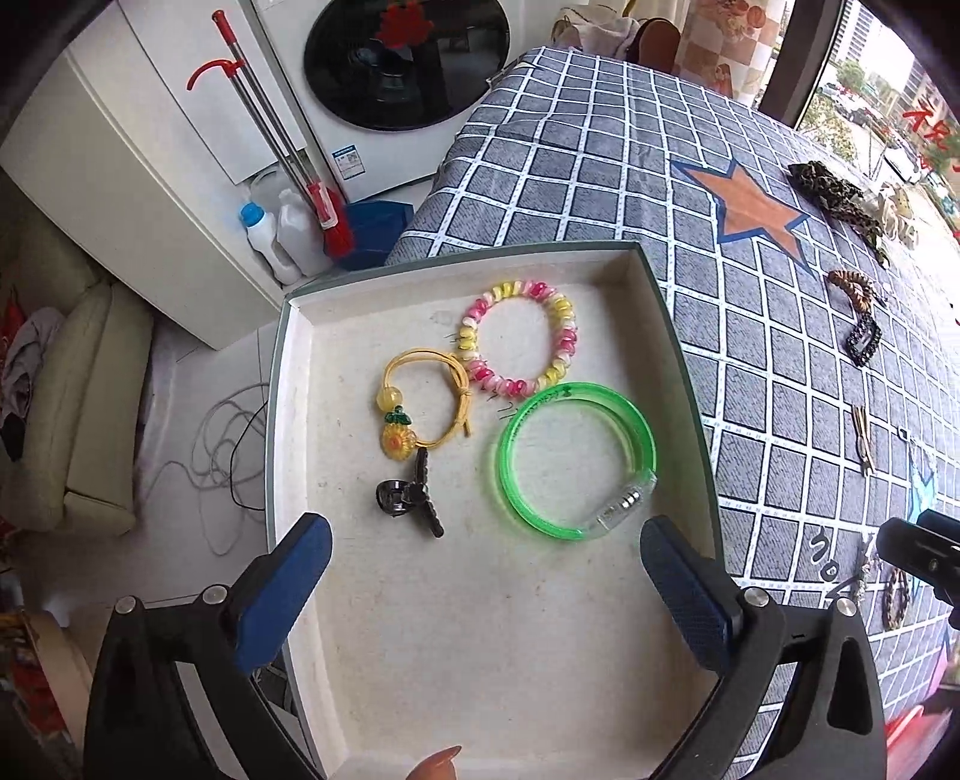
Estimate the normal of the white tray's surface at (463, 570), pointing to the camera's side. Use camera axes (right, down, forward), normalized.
(-0.10, -0.33, -0.94)
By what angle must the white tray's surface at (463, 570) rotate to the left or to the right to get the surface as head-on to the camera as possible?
Turn it 9 degrees right
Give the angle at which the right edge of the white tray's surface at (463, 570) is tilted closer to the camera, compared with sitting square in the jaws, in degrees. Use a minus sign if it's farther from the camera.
6
